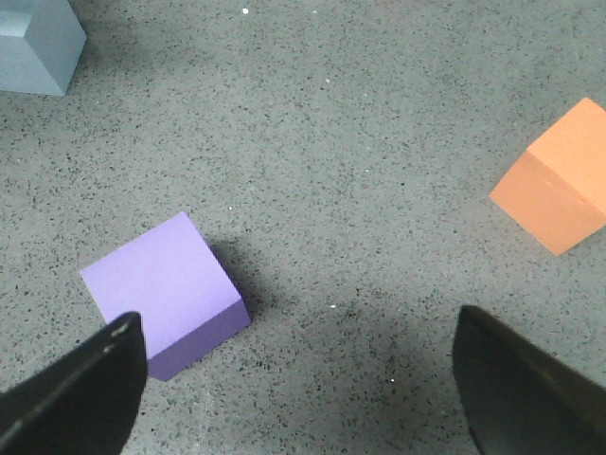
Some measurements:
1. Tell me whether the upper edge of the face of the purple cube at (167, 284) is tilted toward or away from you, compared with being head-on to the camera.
away from me
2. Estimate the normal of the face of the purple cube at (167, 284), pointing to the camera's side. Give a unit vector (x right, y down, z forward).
(0.03, -0.38, -0.93)
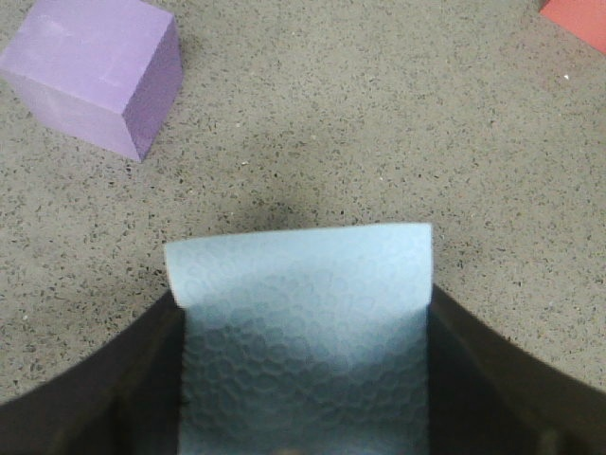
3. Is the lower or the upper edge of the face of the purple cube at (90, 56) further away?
the upper edge
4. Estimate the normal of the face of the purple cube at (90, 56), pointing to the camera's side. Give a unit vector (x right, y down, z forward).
(0.18, -0.22, -0.96)
